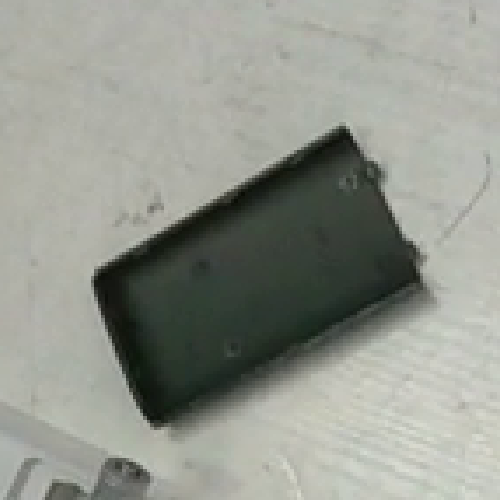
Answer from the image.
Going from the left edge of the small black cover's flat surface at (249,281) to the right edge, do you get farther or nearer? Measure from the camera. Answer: nearer
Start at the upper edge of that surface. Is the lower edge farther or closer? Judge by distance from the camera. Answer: closer
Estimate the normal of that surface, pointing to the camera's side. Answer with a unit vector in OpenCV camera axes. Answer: [-0.34, -0.38, -0.86]
